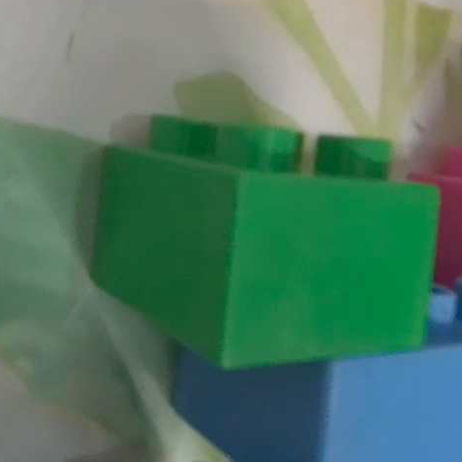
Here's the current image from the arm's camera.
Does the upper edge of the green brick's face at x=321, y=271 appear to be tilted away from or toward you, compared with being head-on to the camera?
toward
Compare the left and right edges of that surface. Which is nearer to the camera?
left
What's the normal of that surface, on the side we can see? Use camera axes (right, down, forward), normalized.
(0.52, 0.17, -0.84)
